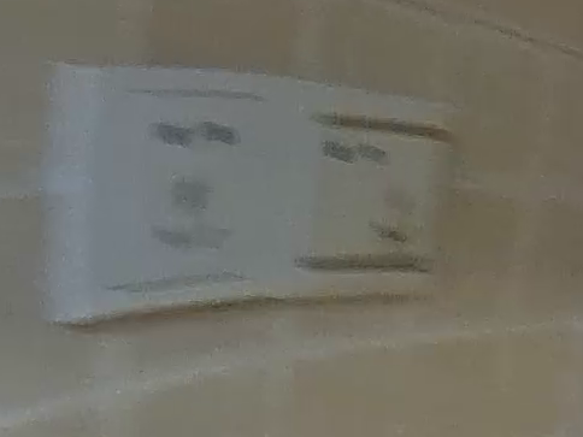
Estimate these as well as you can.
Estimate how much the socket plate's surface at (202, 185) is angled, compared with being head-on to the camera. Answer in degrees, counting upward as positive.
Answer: -6
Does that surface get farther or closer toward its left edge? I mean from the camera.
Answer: Closer
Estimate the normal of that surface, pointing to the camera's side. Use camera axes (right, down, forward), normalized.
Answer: x=0.66, y=0.13, z=-0.74
